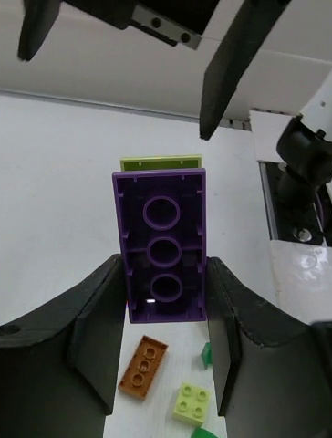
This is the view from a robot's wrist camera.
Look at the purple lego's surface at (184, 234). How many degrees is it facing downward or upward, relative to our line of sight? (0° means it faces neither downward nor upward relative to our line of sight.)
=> Down by 25°
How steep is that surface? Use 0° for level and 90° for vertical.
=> 67°
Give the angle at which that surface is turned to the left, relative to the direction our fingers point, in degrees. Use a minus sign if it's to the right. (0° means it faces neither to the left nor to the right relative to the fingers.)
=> 2
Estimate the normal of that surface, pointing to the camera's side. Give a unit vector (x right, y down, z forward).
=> [-0.06, 0.38, -0.92]
